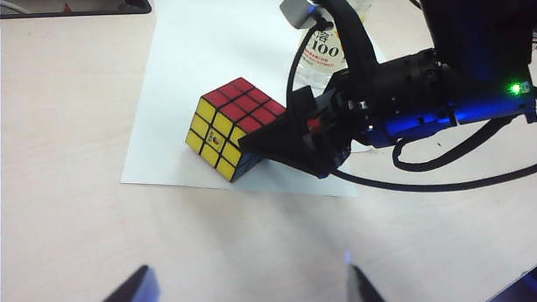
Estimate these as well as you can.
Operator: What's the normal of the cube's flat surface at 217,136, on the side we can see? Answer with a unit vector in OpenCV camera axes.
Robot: [-0.58, 0.41, -0.70]
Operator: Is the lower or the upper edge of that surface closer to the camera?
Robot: the upper edge
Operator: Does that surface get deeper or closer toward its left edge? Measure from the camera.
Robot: deeper
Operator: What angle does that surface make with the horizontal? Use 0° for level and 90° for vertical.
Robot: 83 degrees
